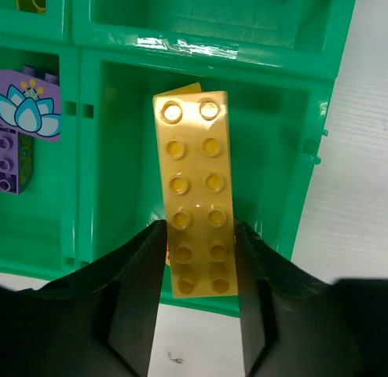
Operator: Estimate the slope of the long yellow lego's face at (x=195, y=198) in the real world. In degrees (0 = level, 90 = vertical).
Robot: 9 degrees
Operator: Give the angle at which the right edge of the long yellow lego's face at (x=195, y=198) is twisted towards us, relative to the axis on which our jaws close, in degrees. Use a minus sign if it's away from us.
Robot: 2
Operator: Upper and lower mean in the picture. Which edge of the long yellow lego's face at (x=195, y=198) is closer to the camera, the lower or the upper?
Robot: upper
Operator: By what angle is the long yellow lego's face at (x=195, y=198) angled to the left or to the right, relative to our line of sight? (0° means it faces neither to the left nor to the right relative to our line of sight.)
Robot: left by 5 degrees
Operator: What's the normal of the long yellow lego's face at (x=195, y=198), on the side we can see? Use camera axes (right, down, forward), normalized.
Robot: [-0.09, 0.14, -0.99]
